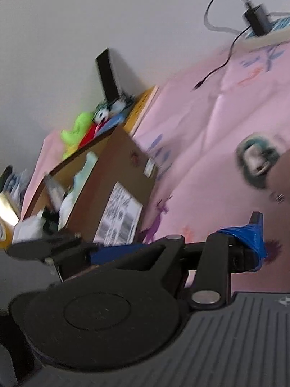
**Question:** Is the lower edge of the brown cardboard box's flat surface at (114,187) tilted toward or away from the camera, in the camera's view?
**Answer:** Toward.

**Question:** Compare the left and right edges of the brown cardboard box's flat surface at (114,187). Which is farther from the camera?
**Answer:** Right.

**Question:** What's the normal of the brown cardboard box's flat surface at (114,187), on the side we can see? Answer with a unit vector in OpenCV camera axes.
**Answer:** x=0.68, y=-0.26, z=-0.68

